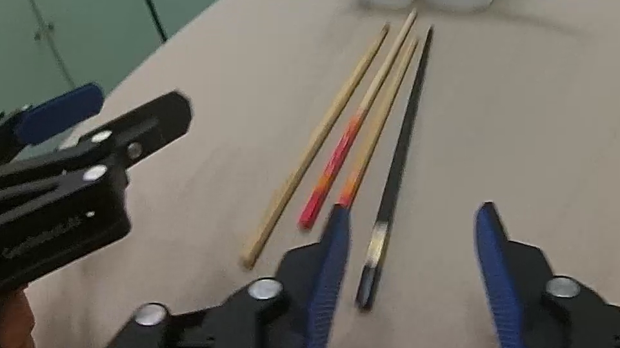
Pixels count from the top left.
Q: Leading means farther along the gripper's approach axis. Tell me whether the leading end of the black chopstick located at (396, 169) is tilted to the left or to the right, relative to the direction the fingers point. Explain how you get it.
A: Ends: upper (431, 27); lower (361, 310)
Axis, lower to upper (right, down, forward): x=0.33, y=-0.73, z=0.60
Fingers: x=0.24, y=-0.40, z=0.88
Result: right
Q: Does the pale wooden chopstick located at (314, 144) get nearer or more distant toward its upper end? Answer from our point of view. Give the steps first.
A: Ends: upper (389, 24); lower (244, 267)
Axis, lower to upper (right, down, forward): x=0.41, y=-0.73, z=0.55
Result: more distant
